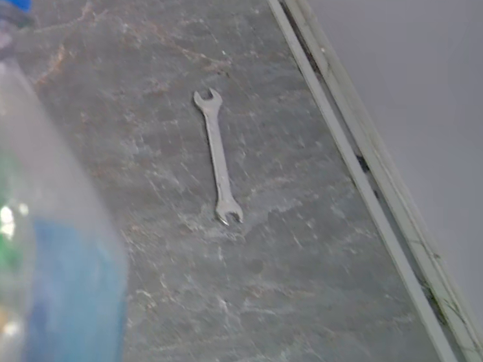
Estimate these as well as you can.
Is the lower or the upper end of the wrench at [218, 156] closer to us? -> Lower
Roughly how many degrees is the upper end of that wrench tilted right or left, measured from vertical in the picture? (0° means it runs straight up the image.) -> 10° left
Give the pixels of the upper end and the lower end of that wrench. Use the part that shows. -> [206, 89] and [229, 224]
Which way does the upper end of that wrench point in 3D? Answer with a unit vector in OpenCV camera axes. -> (-0.14, -0.90, 0.41)
